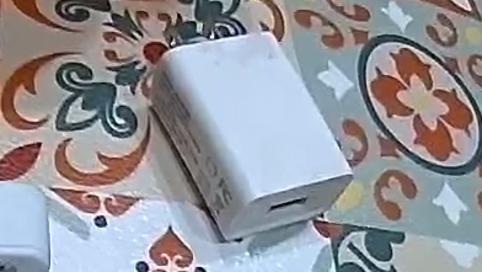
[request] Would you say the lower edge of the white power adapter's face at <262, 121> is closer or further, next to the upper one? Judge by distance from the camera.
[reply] Closer
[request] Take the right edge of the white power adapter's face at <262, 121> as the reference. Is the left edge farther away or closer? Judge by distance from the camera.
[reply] Closer
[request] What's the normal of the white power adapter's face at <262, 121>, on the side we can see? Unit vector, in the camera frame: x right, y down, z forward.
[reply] (0.30, -0.55, -0.78)
